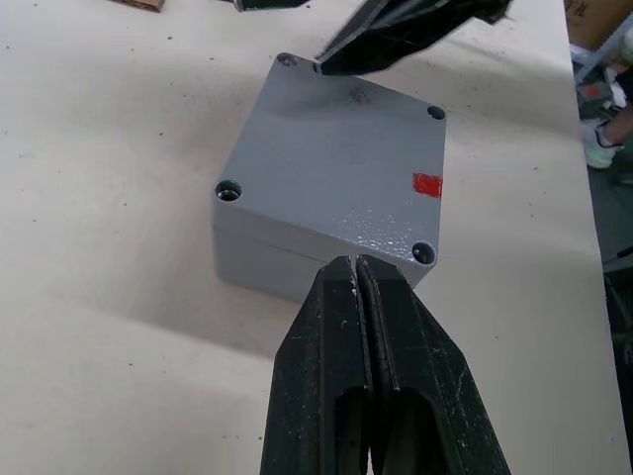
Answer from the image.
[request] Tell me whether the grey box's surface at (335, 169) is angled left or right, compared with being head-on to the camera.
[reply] right
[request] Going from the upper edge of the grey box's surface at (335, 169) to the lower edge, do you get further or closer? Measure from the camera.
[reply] closer
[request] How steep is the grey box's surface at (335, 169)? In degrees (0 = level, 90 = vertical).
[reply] 1 degree
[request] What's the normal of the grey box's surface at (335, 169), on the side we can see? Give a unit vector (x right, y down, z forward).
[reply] [0.21, -0.48, -0.85]
